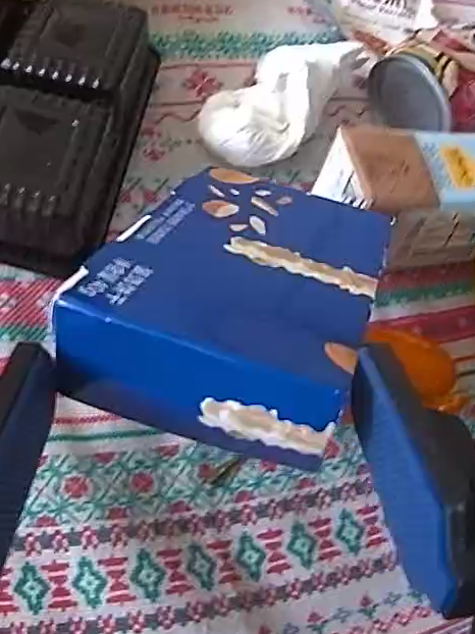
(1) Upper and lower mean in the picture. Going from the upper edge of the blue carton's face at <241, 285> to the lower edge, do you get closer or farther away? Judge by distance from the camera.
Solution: closer
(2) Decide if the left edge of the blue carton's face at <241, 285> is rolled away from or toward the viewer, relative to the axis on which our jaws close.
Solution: toward the viewer
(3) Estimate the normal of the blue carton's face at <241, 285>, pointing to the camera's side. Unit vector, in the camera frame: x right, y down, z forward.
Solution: (0.24, -0.77, -0.59)
